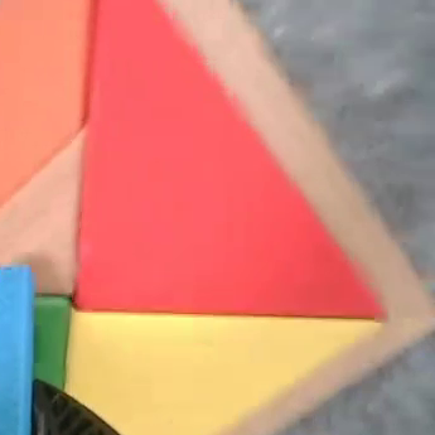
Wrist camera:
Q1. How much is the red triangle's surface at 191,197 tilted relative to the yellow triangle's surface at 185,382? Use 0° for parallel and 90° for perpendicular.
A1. 1°.

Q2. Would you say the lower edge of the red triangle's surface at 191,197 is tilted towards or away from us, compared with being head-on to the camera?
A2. Away.

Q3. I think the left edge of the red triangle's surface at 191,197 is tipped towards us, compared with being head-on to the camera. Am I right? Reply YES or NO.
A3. YES

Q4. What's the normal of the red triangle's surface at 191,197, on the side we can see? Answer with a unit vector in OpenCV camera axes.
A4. [0.30, 0.26, -0.92]

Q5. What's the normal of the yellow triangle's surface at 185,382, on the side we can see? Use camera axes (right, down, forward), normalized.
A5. [0.28, 0.28, -0.92]

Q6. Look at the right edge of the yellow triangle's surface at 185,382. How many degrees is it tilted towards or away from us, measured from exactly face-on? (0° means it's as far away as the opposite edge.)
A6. 15° away.

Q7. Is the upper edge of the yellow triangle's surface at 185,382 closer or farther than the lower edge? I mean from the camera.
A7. Closer.

